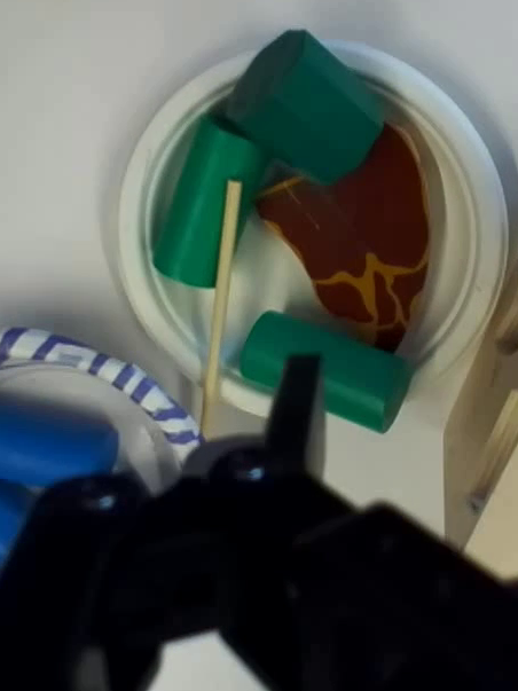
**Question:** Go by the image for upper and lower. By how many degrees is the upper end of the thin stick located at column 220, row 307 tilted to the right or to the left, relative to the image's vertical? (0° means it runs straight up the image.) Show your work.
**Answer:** Ends: upper column 234, row 180; lower column 204, row 437
Result: 7° right

